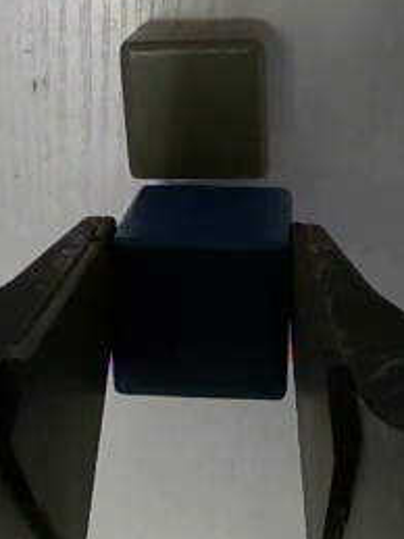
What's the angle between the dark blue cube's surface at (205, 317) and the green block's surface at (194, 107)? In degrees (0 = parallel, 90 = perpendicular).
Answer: 1 degree
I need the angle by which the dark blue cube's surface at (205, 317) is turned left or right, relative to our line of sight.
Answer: 6 degrees left
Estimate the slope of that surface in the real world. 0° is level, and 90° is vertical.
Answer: 1 degree
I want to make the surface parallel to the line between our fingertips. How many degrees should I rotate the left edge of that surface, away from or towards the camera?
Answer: turn it 3 degrees towards the camera
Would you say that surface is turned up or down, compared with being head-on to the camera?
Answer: down
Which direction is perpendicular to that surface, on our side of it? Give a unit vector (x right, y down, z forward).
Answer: [-0.10, 0.43, -0.90]
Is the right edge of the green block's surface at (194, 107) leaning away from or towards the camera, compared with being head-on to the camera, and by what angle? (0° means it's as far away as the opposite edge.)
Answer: 7 degrees towards the camera
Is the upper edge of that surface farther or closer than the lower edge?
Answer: closer
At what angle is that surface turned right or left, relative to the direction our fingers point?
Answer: 4 degrees left
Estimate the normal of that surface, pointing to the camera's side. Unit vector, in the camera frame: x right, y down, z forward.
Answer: [-0.11, 0.44, -0.89]
